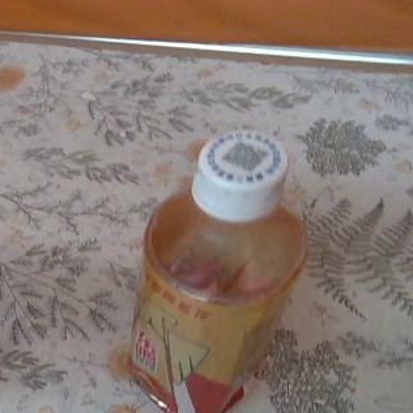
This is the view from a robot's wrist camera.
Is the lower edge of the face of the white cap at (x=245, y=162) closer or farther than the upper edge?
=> closer
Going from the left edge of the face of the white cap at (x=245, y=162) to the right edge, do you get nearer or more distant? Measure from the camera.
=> more distant
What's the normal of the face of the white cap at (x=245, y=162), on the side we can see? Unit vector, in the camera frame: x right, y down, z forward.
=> (0.11, -0.64, -0.76)
